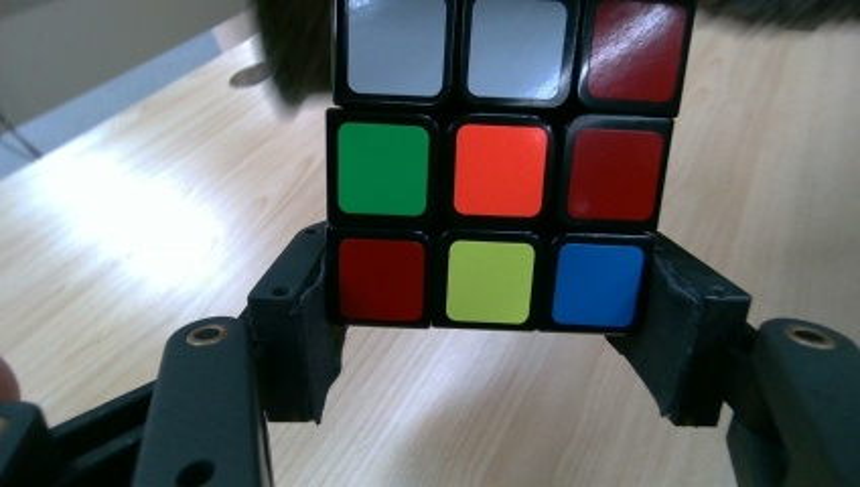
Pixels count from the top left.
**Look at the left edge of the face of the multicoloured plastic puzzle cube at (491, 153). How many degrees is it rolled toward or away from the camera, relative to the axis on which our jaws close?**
away by 2°

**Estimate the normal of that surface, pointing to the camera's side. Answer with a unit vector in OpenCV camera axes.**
[-0.03, 0.24, -0.97]

